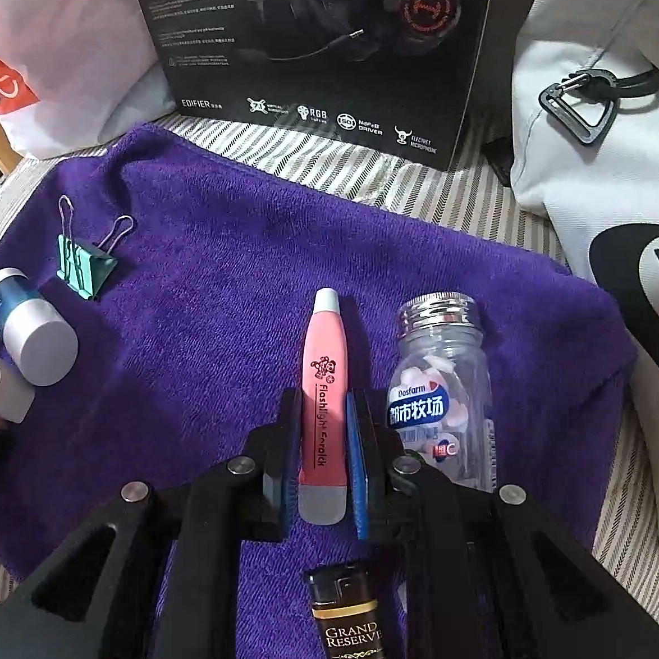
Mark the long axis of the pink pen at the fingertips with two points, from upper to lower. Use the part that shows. (x=324, y=288) and (x=325, y=524)
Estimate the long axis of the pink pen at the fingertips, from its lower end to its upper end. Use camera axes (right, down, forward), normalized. (-0.01, -0.92, 0.39)
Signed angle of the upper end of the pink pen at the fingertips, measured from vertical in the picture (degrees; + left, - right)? 0
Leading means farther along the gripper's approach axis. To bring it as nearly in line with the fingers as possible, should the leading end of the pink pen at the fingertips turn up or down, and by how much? turn it 49° down
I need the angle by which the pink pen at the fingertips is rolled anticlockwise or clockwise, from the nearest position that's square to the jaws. 0°
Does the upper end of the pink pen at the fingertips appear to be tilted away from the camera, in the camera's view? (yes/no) yes
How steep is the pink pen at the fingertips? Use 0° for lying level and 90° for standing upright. 1°
